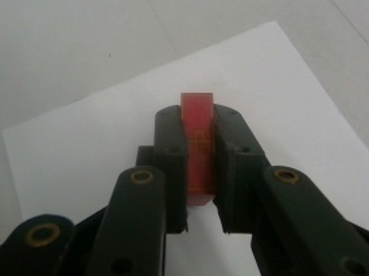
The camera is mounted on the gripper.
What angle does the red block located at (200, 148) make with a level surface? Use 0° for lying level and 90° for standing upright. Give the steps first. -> Ends: lower (203, 205); upper (196, 93)
Axis, upper to lower (right, down, forward): [0.04, 0.95, -0.32]
Up: [0.01, -0.29, -0.96]
Result: 2°
